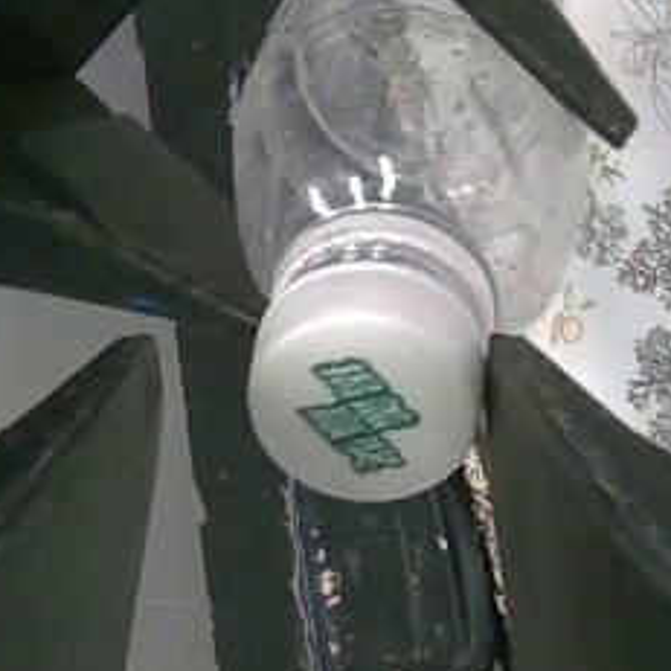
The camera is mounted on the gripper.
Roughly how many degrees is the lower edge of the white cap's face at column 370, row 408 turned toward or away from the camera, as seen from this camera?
34 degrees away

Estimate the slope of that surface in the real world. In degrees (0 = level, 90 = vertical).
47 degrees

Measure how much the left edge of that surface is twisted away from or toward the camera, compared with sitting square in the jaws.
7 degrees away

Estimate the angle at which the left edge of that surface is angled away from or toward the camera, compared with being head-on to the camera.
7 degrees away

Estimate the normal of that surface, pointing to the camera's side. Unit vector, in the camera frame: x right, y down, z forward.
(-0.13, 0.50, -0.86)

